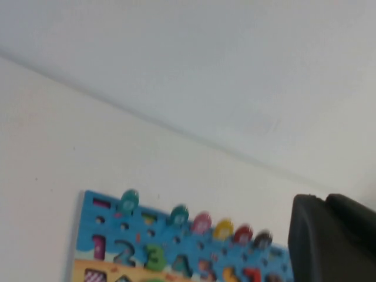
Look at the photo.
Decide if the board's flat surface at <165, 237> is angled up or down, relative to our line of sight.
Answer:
up
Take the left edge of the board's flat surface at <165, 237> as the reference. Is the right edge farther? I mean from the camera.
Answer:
yes
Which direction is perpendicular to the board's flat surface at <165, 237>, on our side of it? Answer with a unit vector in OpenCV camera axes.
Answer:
x=0.48, y=-0.77, z=-0.41
